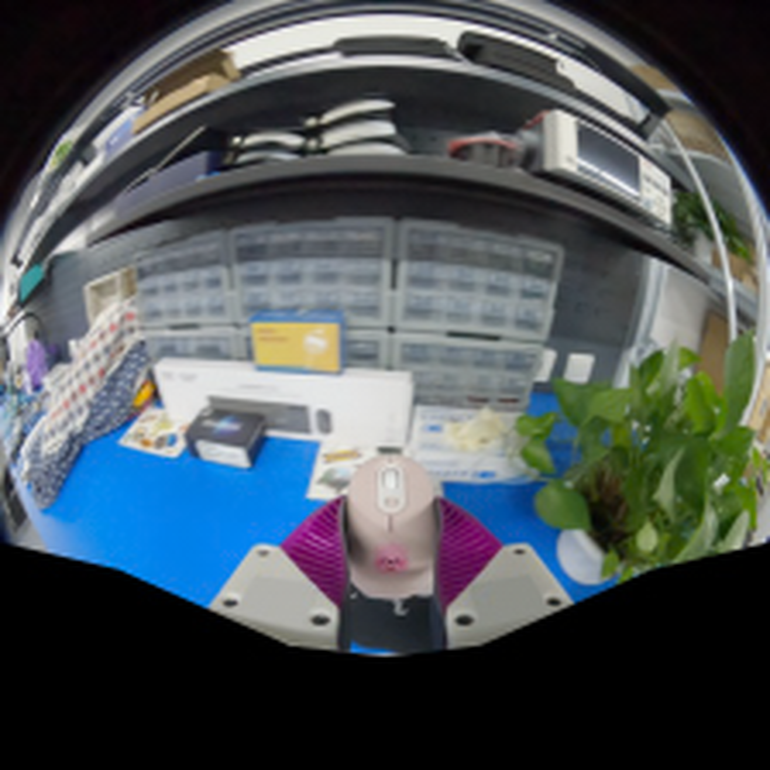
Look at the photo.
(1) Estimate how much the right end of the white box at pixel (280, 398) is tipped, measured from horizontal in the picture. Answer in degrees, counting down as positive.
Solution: 9
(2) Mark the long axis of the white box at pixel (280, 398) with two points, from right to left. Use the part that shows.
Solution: (410, 416) and (154, 376)
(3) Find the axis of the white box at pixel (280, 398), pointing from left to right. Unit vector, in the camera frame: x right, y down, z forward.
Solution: (0.99, 0.13, -0.01)
